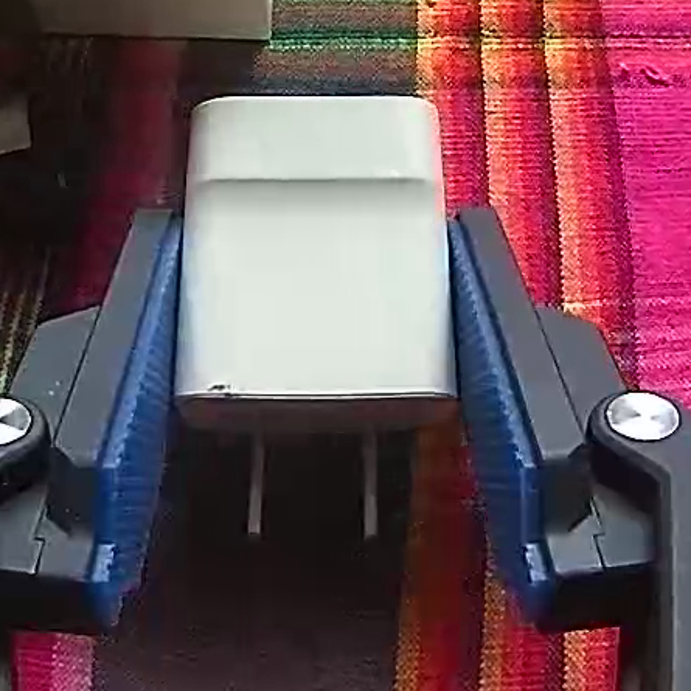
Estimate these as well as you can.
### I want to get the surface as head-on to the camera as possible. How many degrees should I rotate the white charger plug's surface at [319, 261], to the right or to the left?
0°

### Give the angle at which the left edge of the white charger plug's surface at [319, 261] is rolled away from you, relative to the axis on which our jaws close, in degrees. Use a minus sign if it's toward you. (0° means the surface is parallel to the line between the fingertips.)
1

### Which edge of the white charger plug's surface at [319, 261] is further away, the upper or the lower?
The upper edge

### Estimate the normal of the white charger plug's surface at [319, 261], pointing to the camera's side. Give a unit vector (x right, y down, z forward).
x=0.03, y=-0.30, z=-0.95

